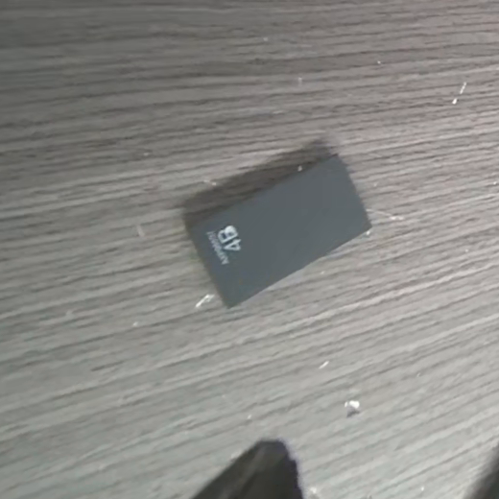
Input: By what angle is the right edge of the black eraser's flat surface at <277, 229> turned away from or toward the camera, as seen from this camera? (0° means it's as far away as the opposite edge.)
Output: 11° away.
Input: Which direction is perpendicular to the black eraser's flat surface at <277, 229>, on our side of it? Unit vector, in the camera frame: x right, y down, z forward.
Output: (0.15, 0.03, -0.99)
